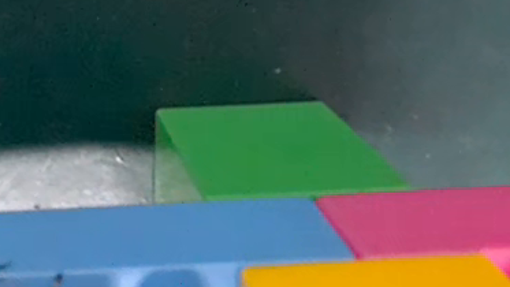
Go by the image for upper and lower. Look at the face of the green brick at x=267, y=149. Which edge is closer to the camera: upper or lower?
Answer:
The lower edge
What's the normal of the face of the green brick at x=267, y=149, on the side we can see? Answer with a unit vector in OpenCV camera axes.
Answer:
[0.07, -0.90, -0.42]
